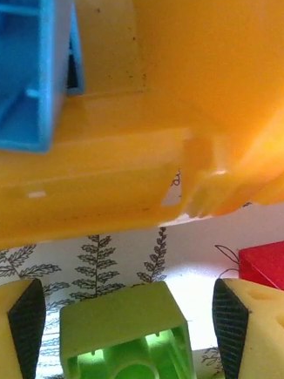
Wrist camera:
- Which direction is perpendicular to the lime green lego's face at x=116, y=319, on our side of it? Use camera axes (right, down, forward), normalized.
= [-0.14, -0.94, -0.30]
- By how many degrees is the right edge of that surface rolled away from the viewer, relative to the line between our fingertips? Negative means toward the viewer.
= -8
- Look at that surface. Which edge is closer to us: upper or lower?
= The lower edge
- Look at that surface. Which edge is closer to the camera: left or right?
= The right edge
